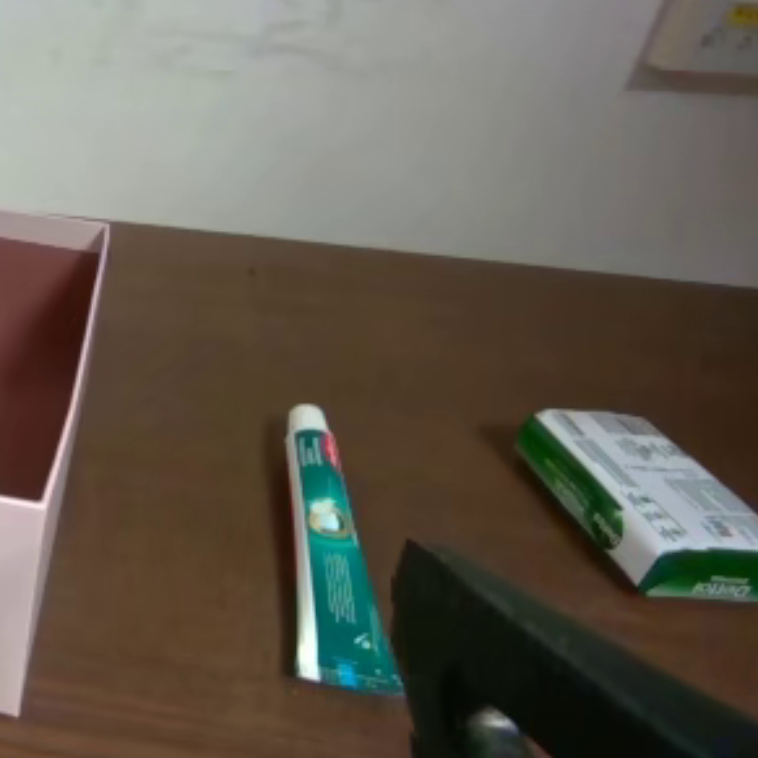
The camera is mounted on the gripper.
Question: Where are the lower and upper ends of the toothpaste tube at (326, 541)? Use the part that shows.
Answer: (352, 691) and (302, 405)

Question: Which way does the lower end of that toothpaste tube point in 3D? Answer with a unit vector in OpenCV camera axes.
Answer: (0.16, 0.63, -0.76)

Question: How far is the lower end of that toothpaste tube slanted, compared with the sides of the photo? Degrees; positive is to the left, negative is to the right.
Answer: -10

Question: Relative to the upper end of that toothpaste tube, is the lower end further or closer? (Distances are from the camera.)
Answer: Closer.

